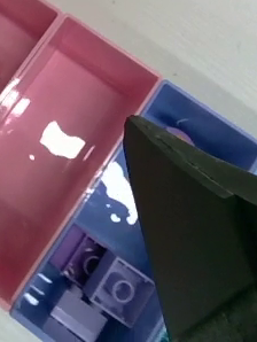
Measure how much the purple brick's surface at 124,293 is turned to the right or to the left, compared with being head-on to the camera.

Right by 10°

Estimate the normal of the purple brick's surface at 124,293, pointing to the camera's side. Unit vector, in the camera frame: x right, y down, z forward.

(0.18, 0.00, -0.98)

